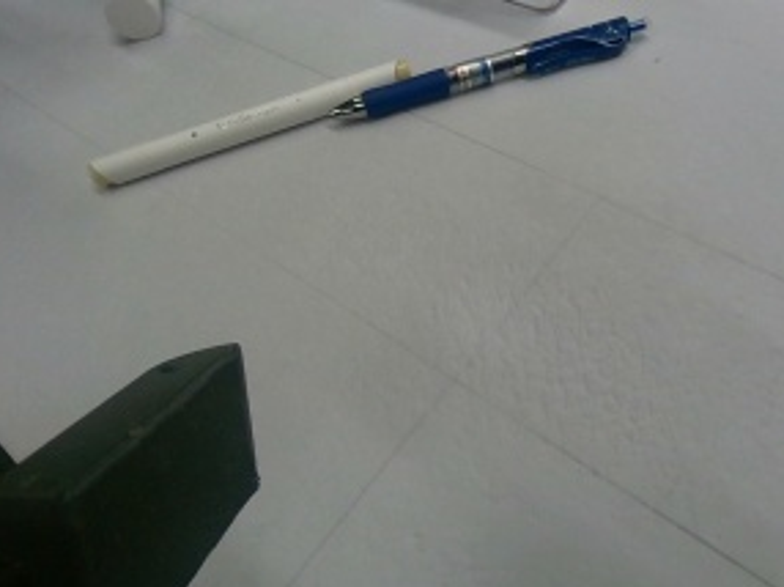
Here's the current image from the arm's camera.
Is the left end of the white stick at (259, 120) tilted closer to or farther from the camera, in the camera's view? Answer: Farther
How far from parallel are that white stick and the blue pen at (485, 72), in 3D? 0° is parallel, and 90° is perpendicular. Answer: 4 degrees
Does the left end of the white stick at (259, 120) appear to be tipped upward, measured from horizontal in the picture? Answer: Nope
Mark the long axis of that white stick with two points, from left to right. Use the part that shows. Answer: (95, 179) and (408, 68)
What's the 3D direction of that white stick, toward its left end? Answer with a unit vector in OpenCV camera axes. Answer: (-0.93, 0.35, 0.09)
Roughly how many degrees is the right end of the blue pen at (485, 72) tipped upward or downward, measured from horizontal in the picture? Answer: Up by 15 degrees
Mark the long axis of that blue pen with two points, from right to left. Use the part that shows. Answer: (646, 29) and (333, 114)
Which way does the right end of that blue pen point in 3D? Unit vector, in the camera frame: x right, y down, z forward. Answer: (0.95, -0.28, -0.09)
